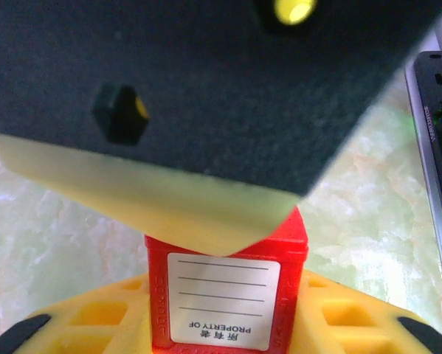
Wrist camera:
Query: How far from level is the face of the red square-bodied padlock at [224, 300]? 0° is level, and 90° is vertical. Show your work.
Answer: Normal (right, down, forward): [-0.07, 0.28, -0.96]
Up: [-0.14, -0.51, -0.85]
Result: 47°
